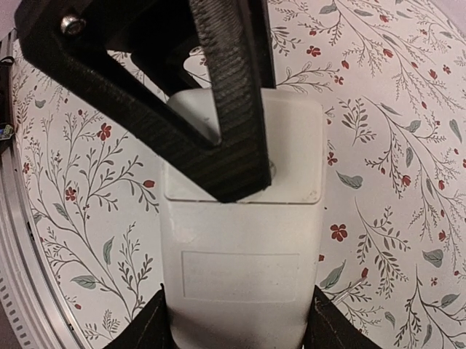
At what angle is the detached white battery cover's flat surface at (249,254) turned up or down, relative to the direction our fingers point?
22 deg up

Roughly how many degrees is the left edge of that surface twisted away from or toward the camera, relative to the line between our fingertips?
3 deg away from the camera

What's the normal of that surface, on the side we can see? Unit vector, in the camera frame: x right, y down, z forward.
(-0.06, 0.06, -1.00)

